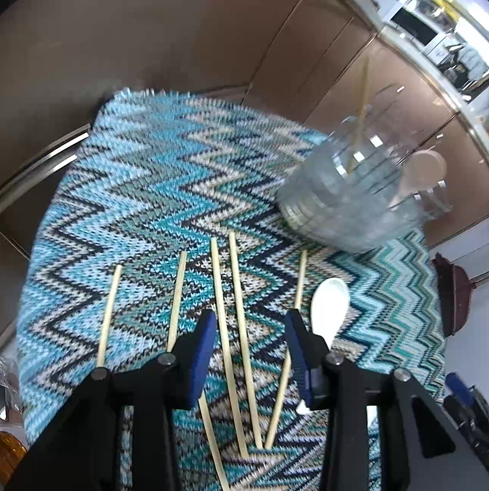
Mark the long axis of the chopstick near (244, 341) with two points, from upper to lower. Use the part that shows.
(231, 231) and (259, 449)

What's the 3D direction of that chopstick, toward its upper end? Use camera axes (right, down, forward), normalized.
(-0.12, -0.92, 0.39)

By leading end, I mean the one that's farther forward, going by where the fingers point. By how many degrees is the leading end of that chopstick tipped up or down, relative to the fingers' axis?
Up by 54°.

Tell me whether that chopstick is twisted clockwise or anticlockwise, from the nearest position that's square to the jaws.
Anticlockwise.

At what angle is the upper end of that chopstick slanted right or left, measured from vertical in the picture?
Left by 7°.

